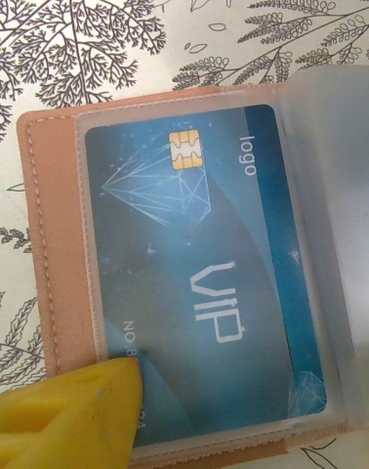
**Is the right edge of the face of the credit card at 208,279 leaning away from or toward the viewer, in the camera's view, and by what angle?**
5 degrees toward the viewer

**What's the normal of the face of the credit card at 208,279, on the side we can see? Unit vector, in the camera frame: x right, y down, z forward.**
[-0.15, -0.17, -0.97]

